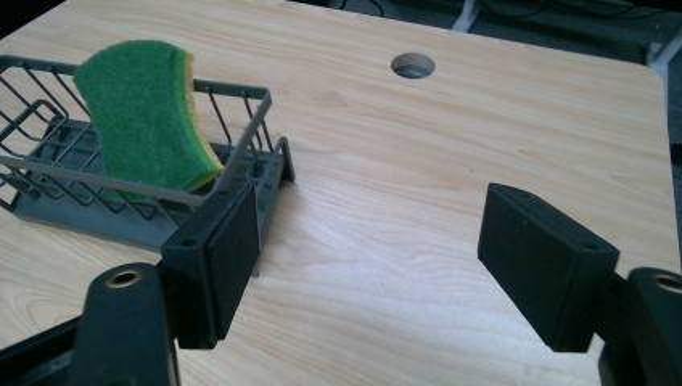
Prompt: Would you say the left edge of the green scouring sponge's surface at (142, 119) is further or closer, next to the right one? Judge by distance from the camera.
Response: further

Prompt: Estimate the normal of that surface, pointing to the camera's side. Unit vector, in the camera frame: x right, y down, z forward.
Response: [-0.20, 0.09, -0.98]

